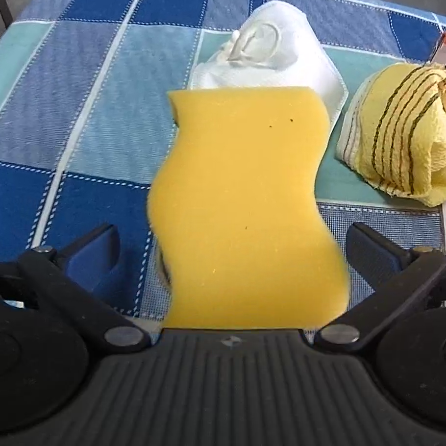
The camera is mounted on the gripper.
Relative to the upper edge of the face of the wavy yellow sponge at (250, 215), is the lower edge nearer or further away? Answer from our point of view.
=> nearer
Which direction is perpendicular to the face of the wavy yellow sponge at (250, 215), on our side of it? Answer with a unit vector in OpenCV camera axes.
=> x=-0.02, y=-0.27, z=-0.96
